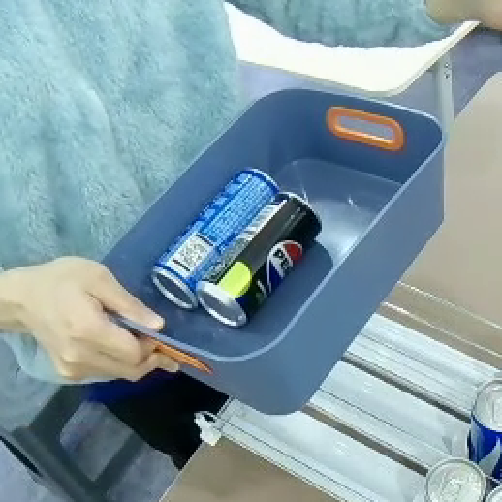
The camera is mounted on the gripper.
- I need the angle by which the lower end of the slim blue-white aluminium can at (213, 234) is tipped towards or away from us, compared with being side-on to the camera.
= Towards us by 24 deg
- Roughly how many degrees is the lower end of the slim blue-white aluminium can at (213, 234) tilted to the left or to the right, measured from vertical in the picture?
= To the left by 40 deg
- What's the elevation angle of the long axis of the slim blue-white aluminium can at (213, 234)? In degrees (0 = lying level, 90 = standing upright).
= 1 deg
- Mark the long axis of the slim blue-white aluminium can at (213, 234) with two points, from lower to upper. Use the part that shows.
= (164, 295) and (264, 173)
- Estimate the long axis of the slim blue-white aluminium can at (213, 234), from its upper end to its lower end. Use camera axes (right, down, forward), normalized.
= (-0.56, 0.72, -0.42)
